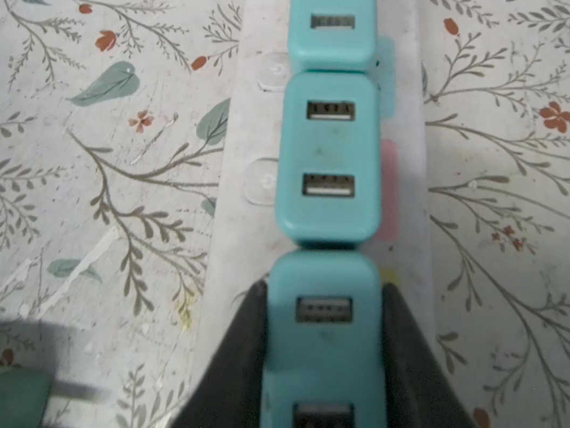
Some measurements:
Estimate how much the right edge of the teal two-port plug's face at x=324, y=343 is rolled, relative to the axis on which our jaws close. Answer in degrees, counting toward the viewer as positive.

1

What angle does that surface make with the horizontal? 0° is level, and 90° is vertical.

8 degrees

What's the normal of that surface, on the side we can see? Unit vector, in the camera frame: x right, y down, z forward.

x=-0.12, y=0.06, z=-0.99

